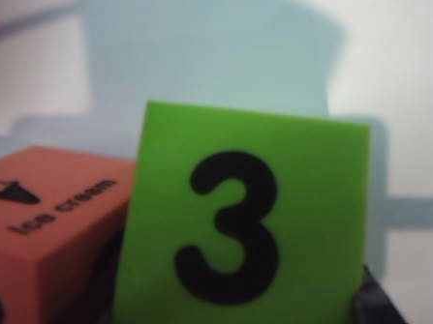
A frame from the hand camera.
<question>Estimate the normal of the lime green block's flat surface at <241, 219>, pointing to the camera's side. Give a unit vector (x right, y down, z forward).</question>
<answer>[-0.11, -0.10, -0.99]</answer>
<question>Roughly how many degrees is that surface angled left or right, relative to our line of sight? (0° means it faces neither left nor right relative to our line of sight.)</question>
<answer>3° left.</answer>
